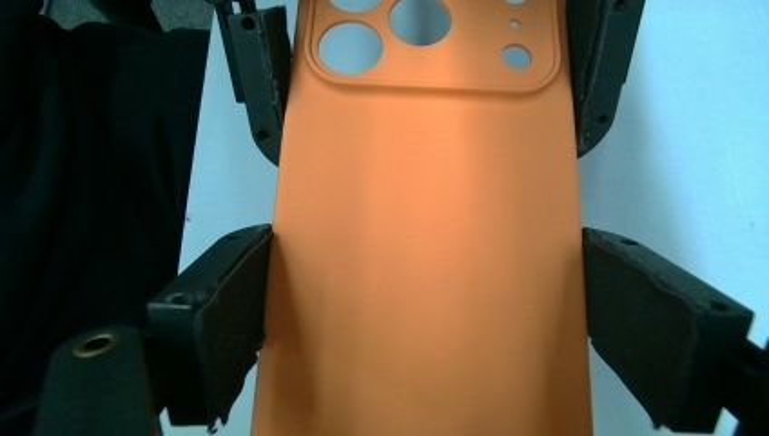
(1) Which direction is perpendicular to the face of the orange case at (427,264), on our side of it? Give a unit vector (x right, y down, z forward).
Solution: (-0.02, -0.19, -0.98)
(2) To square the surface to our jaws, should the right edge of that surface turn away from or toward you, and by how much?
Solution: turn it away from me by 2°
